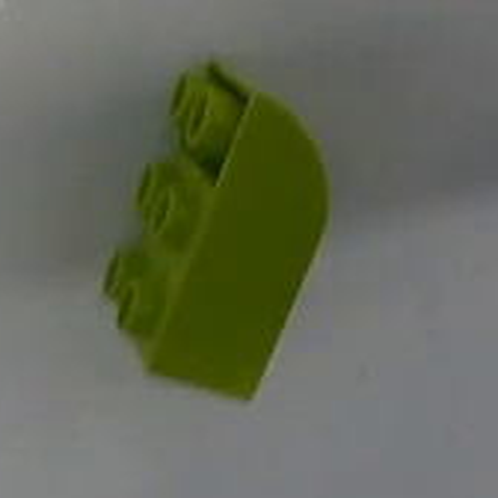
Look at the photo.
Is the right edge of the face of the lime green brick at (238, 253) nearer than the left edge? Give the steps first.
Normal (right, down, forward): (0.27, 0.35, -0.90)
Result: nope
